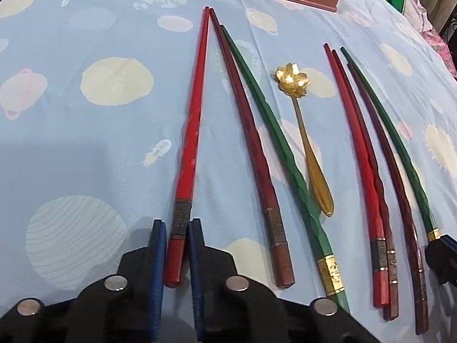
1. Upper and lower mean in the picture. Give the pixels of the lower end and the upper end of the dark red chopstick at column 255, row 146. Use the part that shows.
column 287, row 287 and column 210, row 8
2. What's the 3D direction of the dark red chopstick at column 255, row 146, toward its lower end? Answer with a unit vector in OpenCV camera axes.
[0.17, 0.86, -0.48]
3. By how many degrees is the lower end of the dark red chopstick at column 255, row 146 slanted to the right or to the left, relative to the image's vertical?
right by 15°
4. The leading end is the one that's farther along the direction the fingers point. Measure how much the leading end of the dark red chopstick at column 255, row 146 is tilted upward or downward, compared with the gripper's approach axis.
up by 41°
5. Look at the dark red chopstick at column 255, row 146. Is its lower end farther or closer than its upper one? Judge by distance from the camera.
closer
